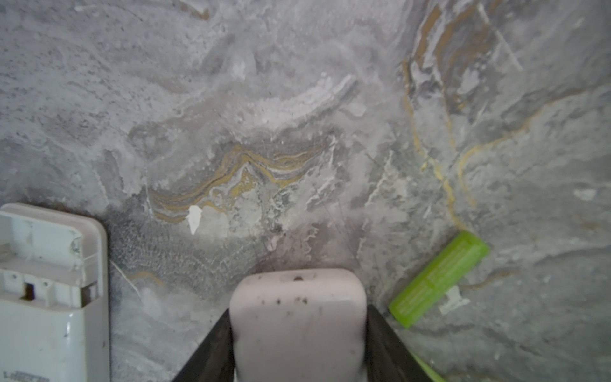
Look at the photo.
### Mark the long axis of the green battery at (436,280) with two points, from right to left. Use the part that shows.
(479,238) and (395,319)

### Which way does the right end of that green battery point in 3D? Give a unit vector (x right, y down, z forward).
(0.64, -0.76, -0.16)

